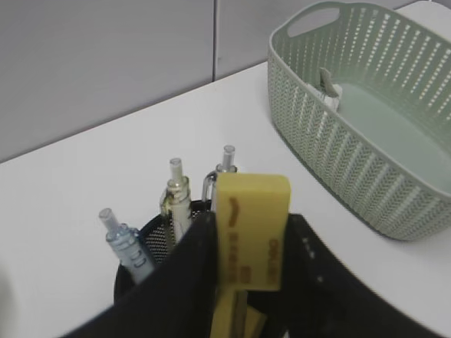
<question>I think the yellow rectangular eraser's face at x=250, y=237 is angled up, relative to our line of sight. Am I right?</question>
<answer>no</answer>
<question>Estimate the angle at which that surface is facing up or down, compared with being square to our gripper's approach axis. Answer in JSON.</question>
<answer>{"direction": "up", "degrees": 2}</answer>
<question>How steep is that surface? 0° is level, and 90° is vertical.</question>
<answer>60°</answer>
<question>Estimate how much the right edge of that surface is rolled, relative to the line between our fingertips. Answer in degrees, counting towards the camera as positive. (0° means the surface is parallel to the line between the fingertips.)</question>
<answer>-3</answer>
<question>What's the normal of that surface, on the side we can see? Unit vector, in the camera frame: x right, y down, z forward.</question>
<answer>x=0.01, y=0.40, z=-0.91</answer>
